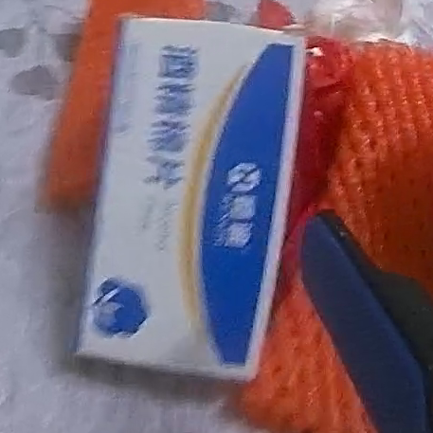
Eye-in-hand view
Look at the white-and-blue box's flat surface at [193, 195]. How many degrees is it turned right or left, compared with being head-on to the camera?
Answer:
3 deg left
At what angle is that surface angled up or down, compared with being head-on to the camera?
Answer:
5 deg down
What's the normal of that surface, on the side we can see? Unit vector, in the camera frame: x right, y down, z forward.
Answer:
(-0.01, 0.12, -0.99)
